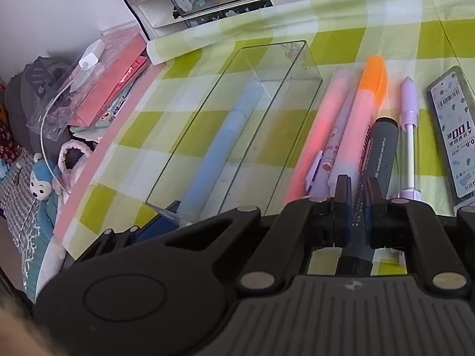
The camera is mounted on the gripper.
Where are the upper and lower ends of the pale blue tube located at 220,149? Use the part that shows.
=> 258,81 and 185,219
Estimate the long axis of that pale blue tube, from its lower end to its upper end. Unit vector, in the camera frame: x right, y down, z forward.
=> [0.40, -0.84, 0.36]
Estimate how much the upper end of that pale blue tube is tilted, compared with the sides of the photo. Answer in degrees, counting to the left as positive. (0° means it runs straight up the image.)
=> -28
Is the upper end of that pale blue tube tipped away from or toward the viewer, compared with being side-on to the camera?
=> away from the viewer
